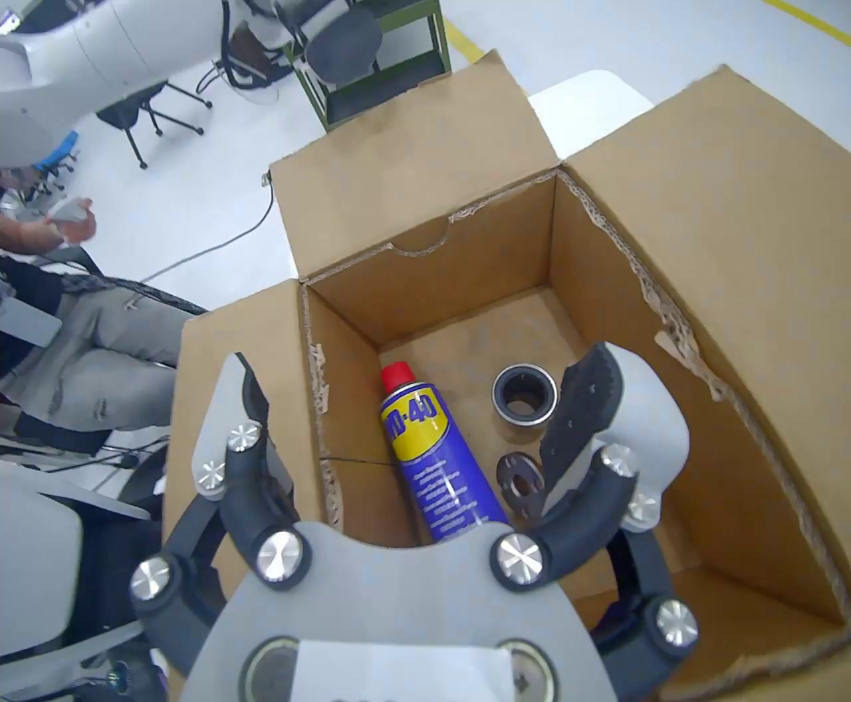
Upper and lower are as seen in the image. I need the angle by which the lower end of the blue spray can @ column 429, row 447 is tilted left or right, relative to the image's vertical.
right by 26 degrees
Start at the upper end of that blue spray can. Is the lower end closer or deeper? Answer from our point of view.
closer
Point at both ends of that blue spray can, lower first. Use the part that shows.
column 474, row 542 and column 390, row 364
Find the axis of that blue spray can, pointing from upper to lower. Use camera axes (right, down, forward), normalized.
(0.43, 0.78, -0.46)
